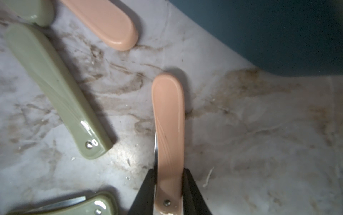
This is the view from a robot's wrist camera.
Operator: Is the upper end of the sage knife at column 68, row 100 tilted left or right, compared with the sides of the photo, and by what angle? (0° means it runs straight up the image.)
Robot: 32° left
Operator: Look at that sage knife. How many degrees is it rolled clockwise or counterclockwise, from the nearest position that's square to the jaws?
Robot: 33° counterclockwise
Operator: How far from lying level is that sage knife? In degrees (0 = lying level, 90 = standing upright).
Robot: 0°
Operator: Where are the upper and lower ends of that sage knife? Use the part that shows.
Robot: column 19, row 22 and column 102, row 155
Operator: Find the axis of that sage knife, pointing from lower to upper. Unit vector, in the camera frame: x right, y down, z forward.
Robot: [-0.51, -0.85, -0.09]
